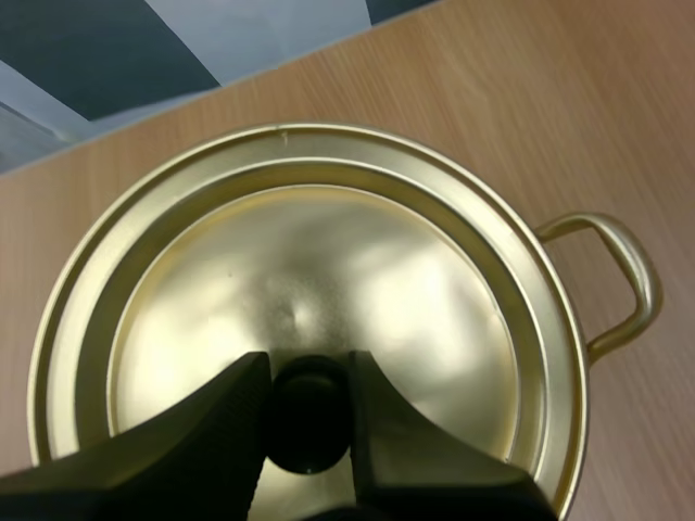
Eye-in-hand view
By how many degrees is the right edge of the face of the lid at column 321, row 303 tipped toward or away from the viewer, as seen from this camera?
7° toward
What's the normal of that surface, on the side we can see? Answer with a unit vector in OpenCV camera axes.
x=-0.07, y=-0.09, z=-0.99
